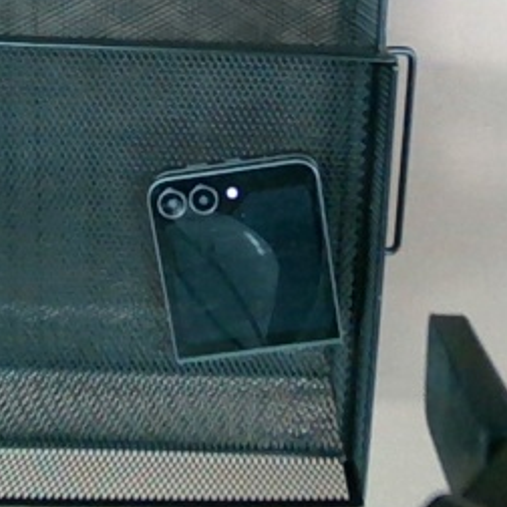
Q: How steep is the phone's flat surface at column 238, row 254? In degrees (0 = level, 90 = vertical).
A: 4 degrees
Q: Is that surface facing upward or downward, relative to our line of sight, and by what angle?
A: 25 degrees down
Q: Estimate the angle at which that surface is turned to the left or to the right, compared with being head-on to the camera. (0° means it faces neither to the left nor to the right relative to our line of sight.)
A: 3 degrees left
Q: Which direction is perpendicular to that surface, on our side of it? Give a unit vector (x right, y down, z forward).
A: (-0.03, 0.43, -0.90)
